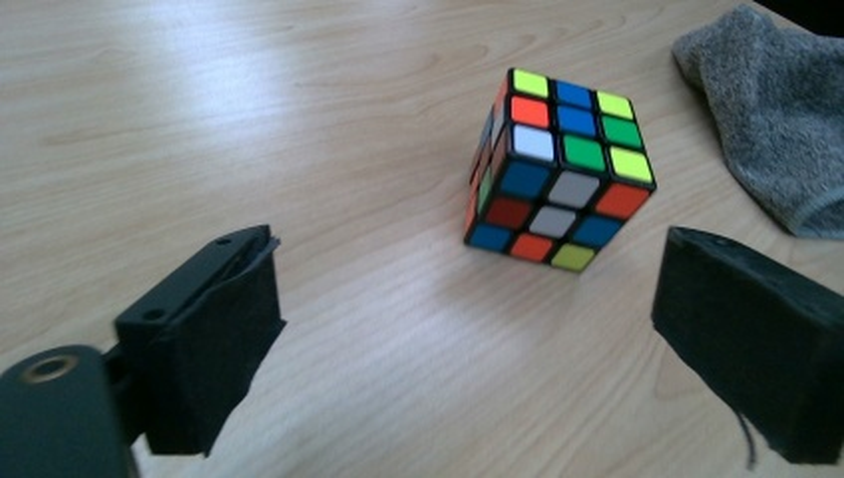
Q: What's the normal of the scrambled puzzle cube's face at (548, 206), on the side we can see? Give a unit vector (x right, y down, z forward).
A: (-0.15, 0.78, -0.61)
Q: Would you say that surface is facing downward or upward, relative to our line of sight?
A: Downward
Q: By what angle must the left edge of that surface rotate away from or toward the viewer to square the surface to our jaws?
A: Turn it 8 deg toward the viewer
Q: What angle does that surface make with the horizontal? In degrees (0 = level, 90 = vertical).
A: 90 deg
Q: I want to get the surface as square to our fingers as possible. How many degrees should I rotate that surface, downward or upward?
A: Turn it 33 deg upward
